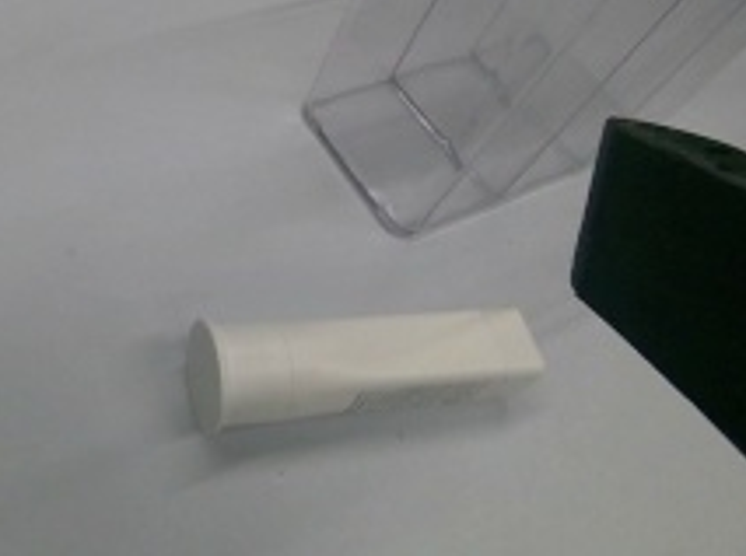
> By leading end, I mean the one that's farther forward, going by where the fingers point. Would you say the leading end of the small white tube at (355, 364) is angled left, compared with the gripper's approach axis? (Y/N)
N
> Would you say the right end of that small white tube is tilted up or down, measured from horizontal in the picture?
Up
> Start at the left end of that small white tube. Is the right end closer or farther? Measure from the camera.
Farther
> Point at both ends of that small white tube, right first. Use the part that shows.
(538, 338) and (186, 387)
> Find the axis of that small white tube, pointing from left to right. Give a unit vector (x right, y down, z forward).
x=0.84, y=-0.11, z=0.53
